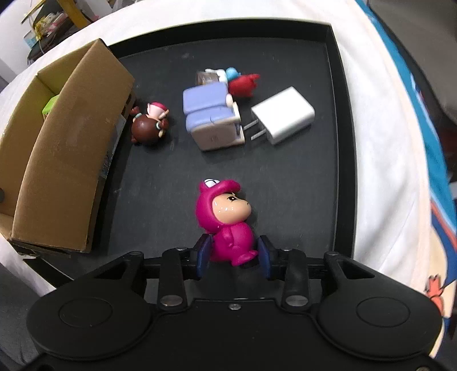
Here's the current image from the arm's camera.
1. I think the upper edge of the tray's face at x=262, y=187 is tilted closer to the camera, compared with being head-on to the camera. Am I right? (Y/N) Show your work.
Normal (right, down, forward): (-0.17, -0.29, -0.94)
Result: N
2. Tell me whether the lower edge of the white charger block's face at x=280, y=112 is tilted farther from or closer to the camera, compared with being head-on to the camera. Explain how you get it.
Normal (right, down, forward): (-0.15, -0.23, -0.96)
Result: Closer.
